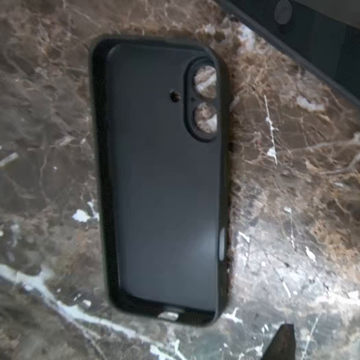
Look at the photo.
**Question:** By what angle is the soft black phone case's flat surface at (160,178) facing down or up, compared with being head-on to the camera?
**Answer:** Down by 8°

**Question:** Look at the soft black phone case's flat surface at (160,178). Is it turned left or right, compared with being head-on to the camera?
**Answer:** Left

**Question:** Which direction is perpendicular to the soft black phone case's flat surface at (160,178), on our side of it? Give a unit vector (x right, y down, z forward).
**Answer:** (-0.58, 0.12, -0.81)

